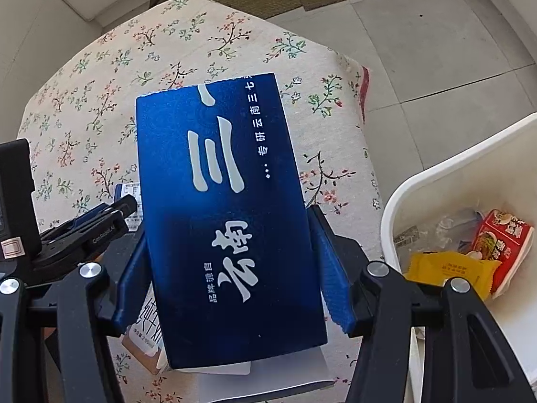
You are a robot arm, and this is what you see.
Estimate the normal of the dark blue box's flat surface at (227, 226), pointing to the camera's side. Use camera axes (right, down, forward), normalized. [0.12, -0.12, -0.99]
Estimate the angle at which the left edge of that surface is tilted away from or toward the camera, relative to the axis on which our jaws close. 0 degrees.
